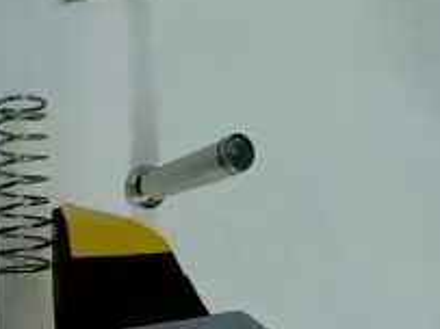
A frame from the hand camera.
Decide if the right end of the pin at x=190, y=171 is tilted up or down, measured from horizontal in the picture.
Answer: up
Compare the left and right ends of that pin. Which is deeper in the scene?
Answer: left
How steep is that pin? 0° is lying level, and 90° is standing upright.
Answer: 88°
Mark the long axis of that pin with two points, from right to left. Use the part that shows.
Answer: x=253, y=146 and x=126, y=193
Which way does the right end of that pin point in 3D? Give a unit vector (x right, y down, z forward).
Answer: [0.58, -0.20, -0.79]
